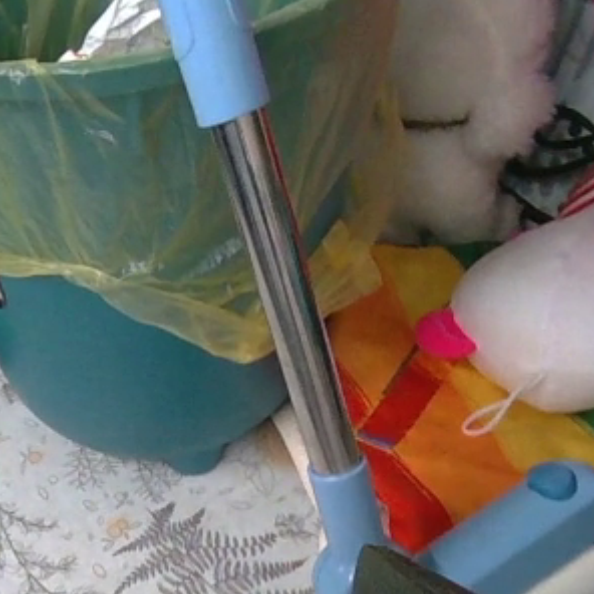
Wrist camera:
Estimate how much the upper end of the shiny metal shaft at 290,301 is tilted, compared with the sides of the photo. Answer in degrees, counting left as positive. 15
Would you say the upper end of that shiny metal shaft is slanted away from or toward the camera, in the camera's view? Toward.
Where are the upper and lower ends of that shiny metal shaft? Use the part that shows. 239,118 and 337,474
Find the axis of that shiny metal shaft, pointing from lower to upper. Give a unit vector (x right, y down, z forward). [-0.26, -0.90, -0.34]
